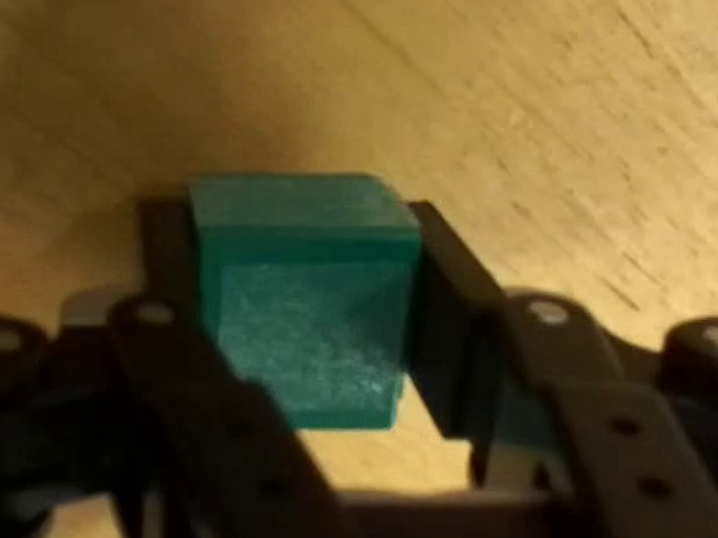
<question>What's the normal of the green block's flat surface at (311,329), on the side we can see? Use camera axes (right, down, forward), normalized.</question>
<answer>[0.20, 0.47, -0.86]</answer>
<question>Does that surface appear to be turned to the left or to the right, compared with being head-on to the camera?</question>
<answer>Right.</answer>
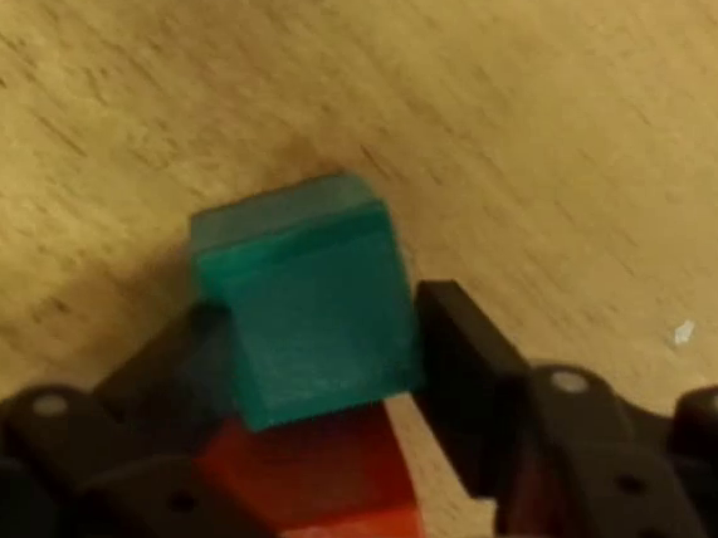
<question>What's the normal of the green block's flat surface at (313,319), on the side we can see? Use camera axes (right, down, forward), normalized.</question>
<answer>[0.13, 0.20, -0.97]</answer>
